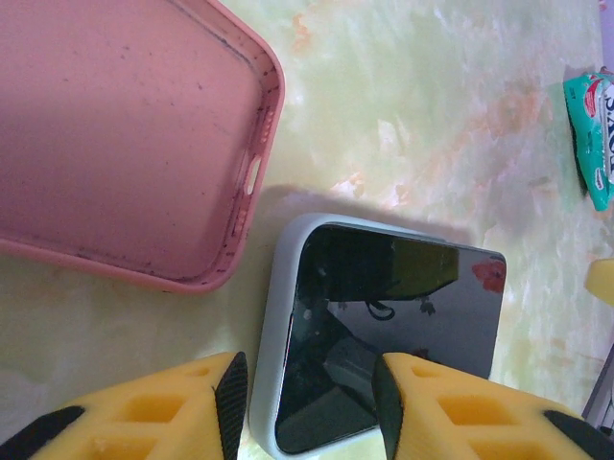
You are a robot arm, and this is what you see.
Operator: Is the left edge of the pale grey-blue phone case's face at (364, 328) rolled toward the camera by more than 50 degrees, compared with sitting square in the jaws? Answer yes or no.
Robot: no
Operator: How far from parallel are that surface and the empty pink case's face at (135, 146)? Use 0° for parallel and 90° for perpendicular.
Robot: 6 degrees
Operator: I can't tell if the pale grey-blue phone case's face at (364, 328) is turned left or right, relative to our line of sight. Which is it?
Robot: right
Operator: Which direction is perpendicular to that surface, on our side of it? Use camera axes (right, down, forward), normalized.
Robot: x=0.64, y=0.04, z=-0.77
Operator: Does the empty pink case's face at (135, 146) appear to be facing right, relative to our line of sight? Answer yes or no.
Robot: yes
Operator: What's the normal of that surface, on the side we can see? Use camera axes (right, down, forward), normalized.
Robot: x=0.67, y=-0.04, z=-0.74
